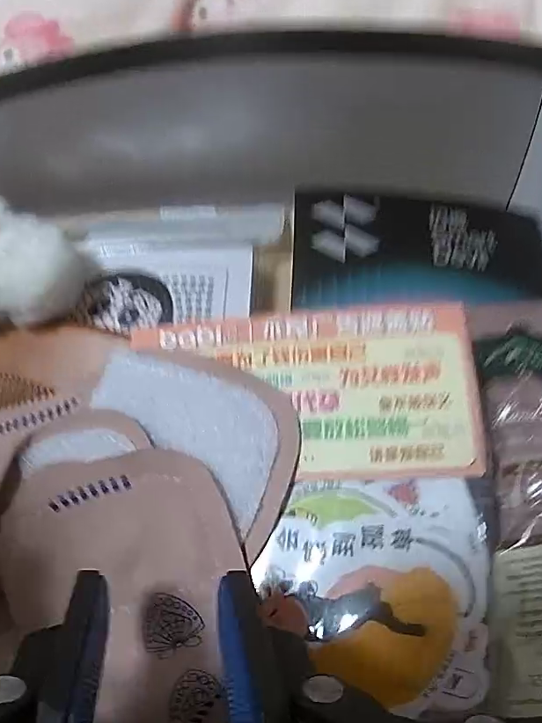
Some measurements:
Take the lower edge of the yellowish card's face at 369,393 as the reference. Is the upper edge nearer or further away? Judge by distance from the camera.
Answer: Further away
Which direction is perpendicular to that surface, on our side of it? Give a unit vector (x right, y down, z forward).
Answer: x=-0.13, y=-0.45, z=-0.88
